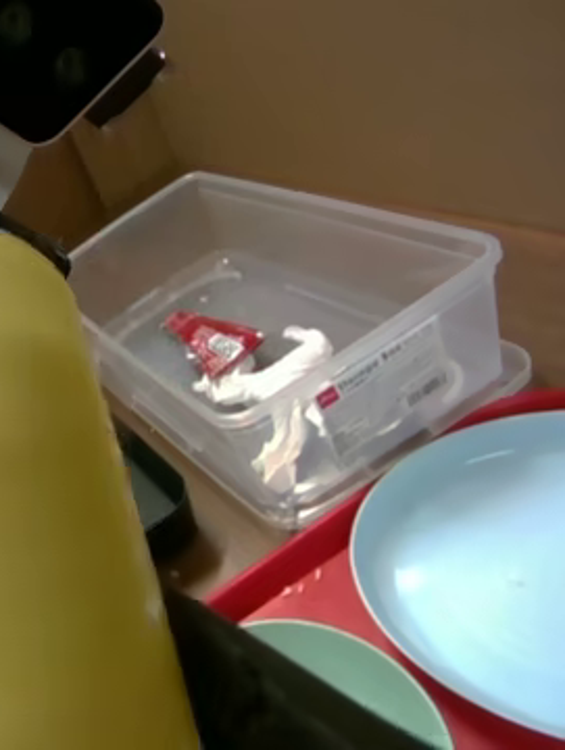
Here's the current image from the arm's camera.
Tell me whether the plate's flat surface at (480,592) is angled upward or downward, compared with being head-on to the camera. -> upward
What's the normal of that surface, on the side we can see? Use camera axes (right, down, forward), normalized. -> [-0.27, -0.71, -0.66]
